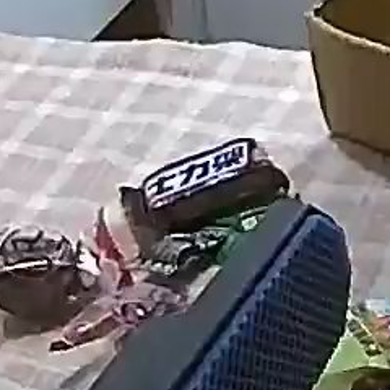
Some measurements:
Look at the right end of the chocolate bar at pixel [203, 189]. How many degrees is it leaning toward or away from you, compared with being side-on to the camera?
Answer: 2 deg away
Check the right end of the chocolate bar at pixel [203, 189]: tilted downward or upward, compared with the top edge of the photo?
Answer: Up
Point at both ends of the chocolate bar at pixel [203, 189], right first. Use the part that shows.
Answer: [279, 159] and [127, 217]
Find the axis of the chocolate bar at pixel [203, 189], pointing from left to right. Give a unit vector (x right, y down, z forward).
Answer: x=0.93, y=-0.36, z=0.03
